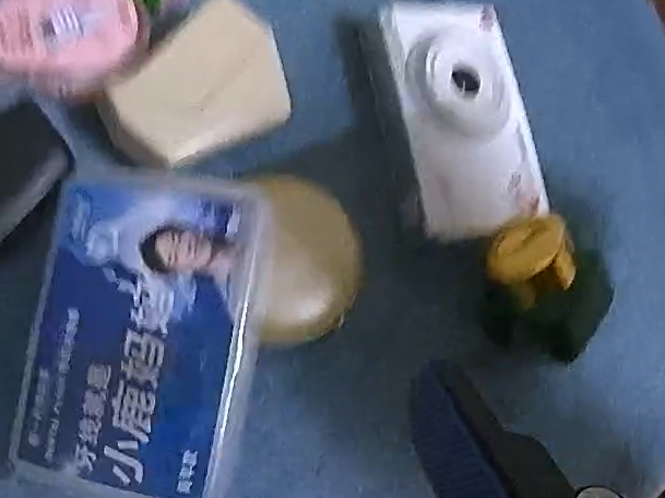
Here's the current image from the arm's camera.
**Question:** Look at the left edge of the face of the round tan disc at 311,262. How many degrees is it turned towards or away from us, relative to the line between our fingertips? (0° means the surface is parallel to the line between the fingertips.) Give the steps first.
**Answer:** Normal (right, down, forward): x=0.44, y=-0.18, z=-0.88
Line between the fingertips: x=0.98, y=0.00, z=0.22
Result: Towards us by 13°

